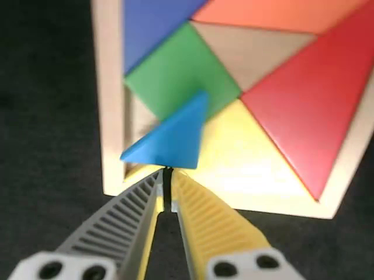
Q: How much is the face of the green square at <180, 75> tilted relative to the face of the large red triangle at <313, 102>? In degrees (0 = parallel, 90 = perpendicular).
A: 1 degree
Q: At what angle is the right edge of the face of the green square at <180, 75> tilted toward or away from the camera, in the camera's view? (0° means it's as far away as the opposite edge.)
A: 3 degrees toward
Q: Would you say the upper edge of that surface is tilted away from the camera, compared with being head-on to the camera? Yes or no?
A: No
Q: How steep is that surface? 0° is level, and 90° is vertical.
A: 1 degree
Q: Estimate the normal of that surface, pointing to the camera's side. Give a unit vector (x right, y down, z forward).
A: x=-0.03, y=0.44, z=-0.90
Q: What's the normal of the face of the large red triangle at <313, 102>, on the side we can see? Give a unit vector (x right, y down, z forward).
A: x=-0.02, y=0.46, z=-0.89
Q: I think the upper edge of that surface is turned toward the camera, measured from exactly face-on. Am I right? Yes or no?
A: Yes
